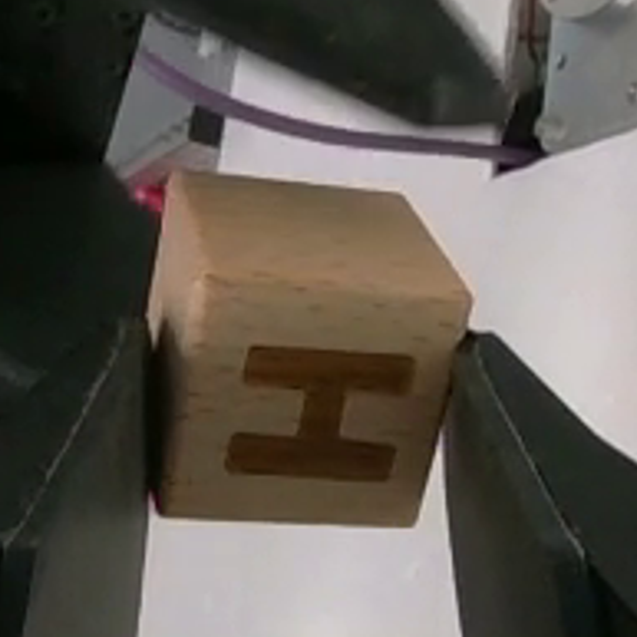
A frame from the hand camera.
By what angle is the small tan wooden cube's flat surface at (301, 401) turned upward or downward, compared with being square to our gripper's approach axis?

25 degrees up.

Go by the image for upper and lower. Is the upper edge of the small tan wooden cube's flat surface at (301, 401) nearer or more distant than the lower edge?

Nearer.

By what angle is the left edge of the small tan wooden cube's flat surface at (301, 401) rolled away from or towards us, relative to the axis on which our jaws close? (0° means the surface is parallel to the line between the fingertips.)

5 degrees towards.

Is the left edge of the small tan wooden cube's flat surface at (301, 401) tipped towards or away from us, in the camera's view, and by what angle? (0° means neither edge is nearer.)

5 degrees towards.

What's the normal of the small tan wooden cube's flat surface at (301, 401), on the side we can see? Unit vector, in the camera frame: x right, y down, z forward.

(0.09, 0.50, -0.86)

